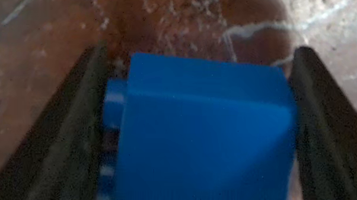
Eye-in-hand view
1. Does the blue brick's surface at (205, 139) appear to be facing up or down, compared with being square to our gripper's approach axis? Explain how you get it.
Normal (right, down, forward): (-0.04, 0.55, -0.83)
Fingers: (0.02, -0.84, 0.54)
Result: up
